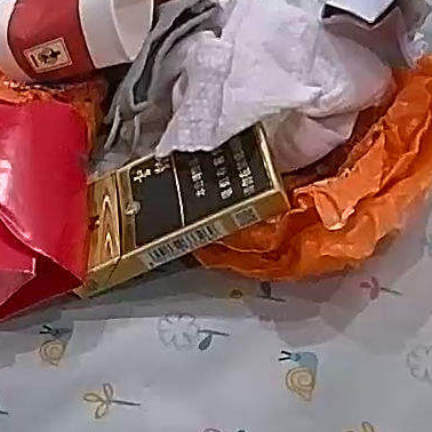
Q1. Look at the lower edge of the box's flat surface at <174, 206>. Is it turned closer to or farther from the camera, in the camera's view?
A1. closer

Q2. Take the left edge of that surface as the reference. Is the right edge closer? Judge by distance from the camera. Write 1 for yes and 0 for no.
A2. 1

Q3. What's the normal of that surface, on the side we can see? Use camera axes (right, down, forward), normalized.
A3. x=-0.42, y=-0.61, z=-0.67

